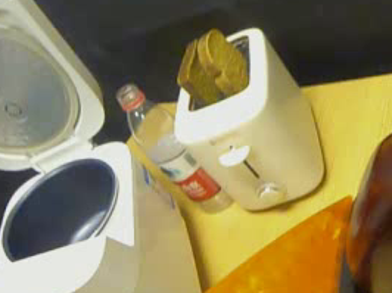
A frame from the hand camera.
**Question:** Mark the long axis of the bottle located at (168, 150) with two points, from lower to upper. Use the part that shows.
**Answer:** (219, 212) and (122, 86)

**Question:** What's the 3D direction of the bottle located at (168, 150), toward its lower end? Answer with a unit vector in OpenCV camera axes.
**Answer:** [0.47, 0.74, 0.48]

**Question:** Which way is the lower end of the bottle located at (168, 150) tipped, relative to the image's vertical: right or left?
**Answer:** right

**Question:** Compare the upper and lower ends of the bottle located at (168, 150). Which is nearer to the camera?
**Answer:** the upper end

